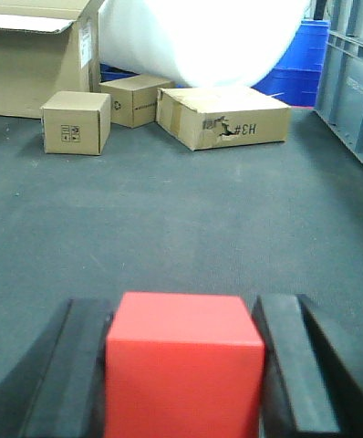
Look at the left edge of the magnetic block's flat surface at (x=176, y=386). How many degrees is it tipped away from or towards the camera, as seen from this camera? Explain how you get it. Normal (right, down, forward): (0.07, 0.23, -0.97)
Result: towards the camera by 4°
